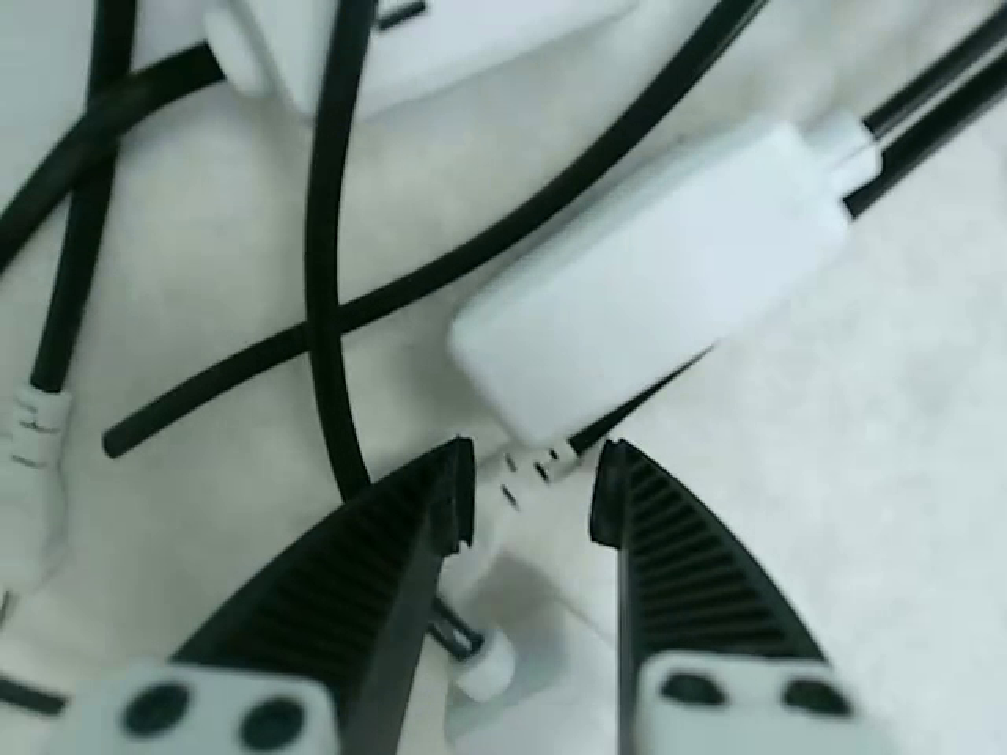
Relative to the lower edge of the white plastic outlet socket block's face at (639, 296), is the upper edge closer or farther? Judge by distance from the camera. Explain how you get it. Normal (right, down, forward): (-0.10, 0.40, -0.91)
Result: closer
